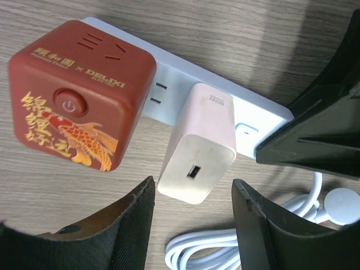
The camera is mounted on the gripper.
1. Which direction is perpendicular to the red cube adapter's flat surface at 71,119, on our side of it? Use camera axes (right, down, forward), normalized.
(-0.10, 0.55, -0.83)
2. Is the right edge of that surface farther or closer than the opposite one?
Closer.
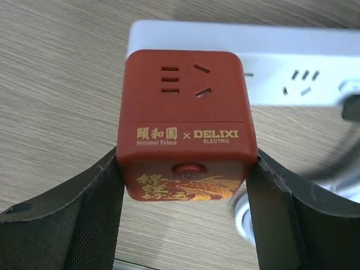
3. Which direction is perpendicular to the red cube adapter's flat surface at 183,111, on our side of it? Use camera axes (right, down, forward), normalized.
(0.03, -0.48, -0.87)
